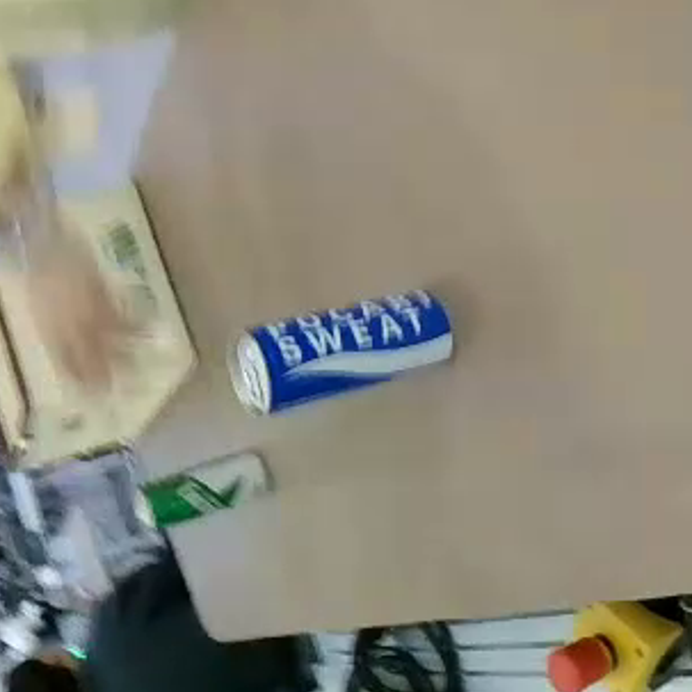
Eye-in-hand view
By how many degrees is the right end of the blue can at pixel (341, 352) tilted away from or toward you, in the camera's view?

29° away

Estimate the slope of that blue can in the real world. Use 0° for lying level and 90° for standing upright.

87°

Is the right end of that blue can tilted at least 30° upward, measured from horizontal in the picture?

No

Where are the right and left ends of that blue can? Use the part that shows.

(449, 321) and (234, 384)

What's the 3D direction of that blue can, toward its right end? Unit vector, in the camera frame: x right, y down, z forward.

[0.84, -0.25, 0.48]

